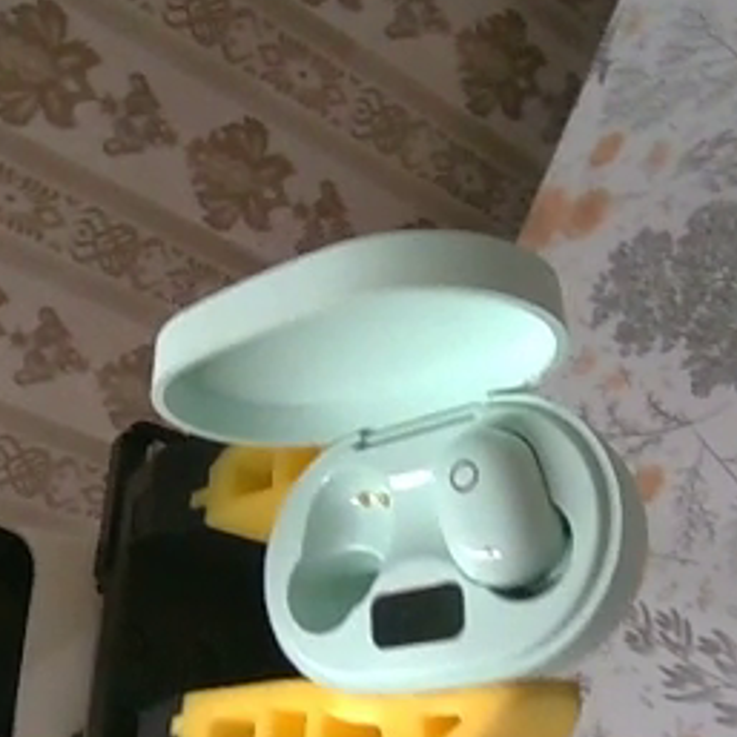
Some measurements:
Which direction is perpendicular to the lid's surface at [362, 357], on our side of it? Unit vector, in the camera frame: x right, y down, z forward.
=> [0.03, 0.93, -0.36]
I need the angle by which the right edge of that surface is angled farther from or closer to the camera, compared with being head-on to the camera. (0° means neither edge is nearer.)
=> farther by 5°
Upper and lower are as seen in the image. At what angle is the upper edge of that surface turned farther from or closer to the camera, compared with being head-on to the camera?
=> closer by 68°
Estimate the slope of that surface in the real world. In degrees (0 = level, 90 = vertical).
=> 79°
